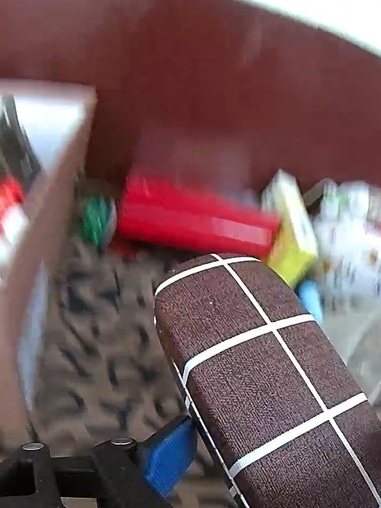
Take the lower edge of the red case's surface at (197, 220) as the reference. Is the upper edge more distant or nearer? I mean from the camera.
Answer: Nearer
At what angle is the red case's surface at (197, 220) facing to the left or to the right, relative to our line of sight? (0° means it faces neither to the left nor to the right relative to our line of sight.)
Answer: To the right by 8°
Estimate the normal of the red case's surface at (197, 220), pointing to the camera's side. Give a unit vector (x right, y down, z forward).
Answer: (0.12, 0.26, -0.96)
